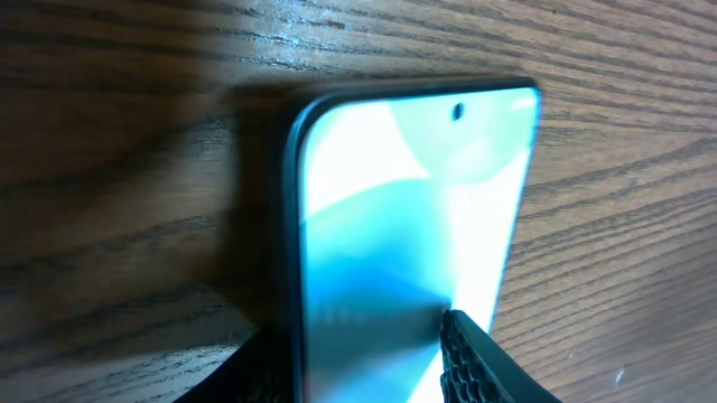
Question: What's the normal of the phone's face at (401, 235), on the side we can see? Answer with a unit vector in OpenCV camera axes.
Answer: [0.48, 0.34, -0.81]

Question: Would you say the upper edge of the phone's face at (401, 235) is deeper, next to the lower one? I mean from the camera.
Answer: No

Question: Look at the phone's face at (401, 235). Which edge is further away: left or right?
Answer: Right

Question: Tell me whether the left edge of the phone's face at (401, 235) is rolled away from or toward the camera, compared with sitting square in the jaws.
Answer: Toward

